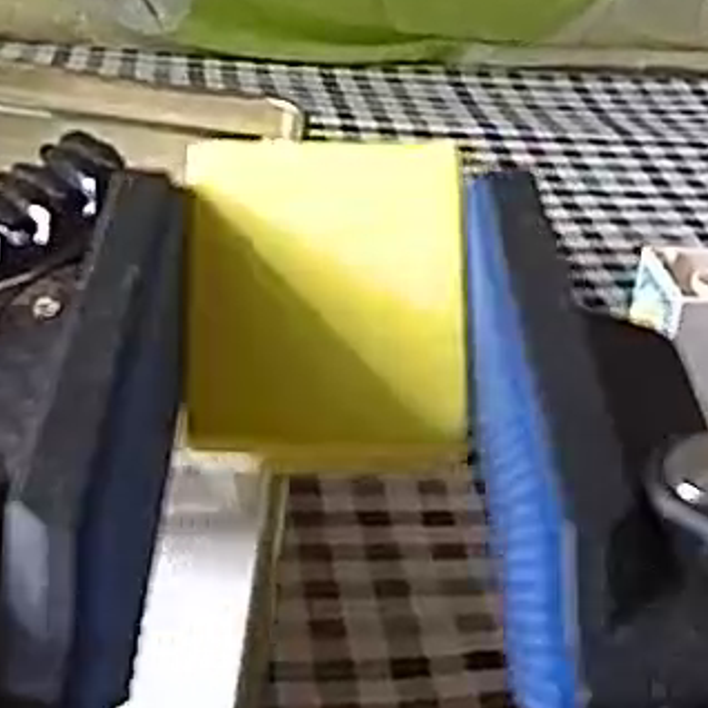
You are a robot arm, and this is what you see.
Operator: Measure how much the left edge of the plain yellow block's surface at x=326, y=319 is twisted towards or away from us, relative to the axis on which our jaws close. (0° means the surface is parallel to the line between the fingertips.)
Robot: 5 deg away from us
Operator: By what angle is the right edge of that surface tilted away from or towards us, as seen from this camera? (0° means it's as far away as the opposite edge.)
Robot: 4 deg towards us
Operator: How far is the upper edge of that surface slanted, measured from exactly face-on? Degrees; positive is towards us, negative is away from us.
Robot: 2
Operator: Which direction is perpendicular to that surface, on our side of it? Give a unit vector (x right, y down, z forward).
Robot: x=-0.05, y=0.05, z=-1.00
